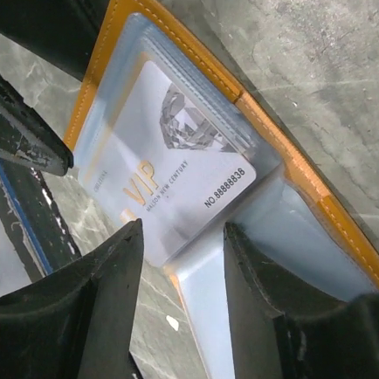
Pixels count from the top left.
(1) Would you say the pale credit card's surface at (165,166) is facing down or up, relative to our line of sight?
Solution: down
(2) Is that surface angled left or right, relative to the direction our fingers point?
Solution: left
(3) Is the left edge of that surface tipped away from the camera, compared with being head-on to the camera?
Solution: yes
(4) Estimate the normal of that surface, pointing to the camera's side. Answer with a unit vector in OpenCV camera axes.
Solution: x=-0.64, y=0.34, z=-0.69
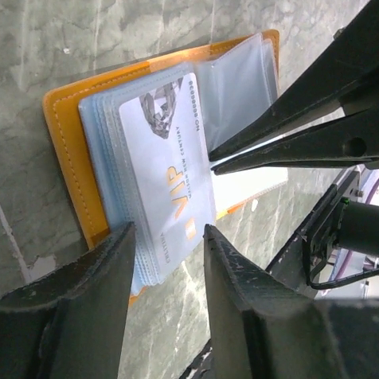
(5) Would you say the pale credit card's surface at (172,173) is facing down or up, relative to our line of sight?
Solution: down
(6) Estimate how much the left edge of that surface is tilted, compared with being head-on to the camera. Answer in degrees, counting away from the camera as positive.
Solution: -52
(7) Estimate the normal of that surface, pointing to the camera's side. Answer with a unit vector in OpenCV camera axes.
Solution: x=0.81, y=0.15, z=-0.56
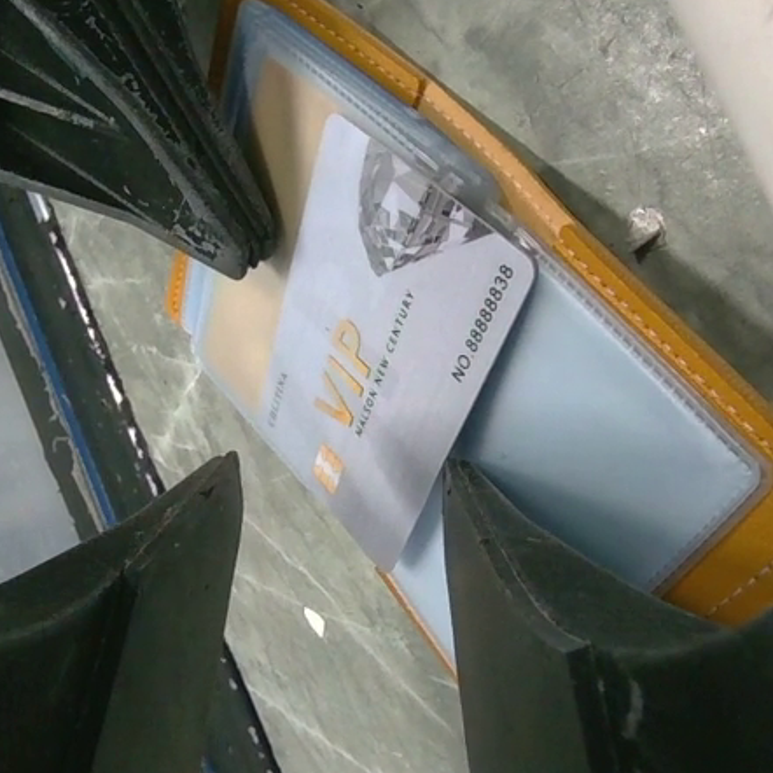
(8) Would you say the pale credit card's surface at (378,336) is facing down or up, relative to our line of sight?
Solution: down
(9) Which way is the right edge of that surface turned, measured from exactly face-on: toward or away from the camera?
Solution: toward the camera
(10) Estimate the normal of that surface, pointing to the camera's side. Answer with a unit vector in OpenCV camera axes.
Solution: x=-0.72, y=0.27, z=-0.64
